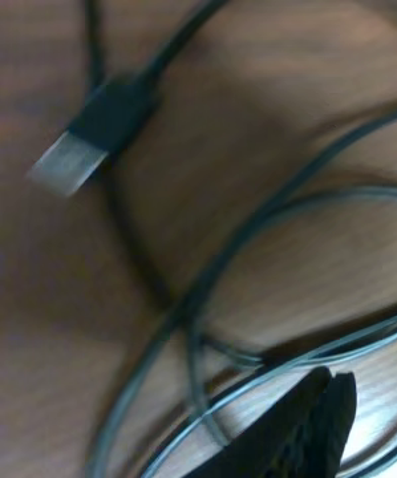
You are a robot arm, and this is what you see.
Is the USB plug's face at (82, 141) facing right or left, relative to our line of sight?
left
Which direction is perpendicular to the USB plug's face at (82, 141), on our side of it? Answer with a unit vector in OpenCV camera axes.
x=-0.19, y=-0.03, z=-0.98
